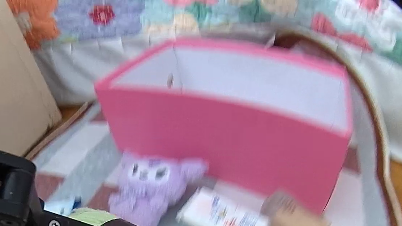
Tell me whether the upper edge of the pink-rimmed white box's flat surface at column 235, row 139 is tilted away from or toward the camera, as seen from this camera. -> Toward the camera
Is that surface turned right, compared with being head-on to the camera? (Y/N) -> N
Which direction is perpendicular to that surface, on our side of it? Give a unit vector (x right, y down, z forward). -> [-0.41, 0.48, -0.78]
